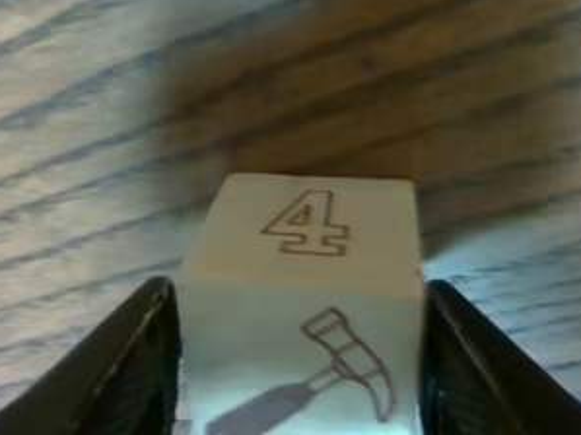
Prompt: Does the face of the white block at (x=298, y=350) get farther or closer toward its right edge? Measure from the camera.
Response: closer

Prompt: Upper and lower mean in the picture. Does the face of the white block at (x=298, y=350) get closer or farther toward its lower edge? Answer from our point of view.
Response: farther

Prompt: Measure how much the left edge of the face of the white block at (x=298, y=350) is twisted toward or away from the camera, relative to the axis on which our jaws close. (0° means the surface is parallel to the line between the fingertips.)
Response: 6° away

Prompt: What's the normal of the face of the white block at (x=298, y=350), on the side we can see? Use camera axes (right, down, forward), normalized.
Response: (-0.12, 0.48, -0.87)

